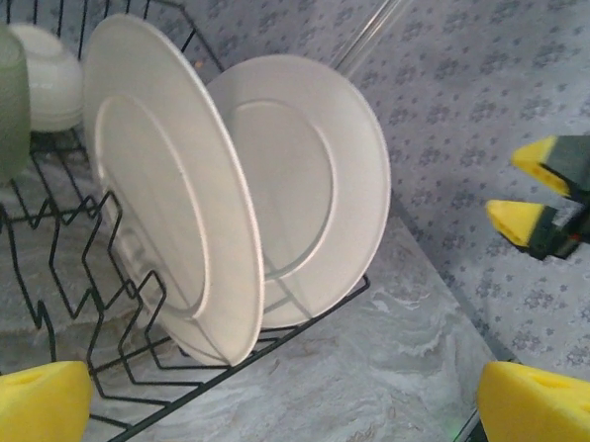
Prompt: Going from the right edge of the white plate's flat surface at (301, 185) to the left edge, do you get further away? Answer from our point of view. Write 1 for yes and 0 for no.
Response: 1

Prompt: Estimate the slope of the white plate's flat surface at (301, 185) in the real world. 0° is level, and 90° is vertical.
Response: 75°

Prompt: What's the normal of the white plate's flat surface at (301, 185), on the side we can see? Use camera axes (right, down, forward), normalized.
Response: [-0.47, -0.03, -0.88]

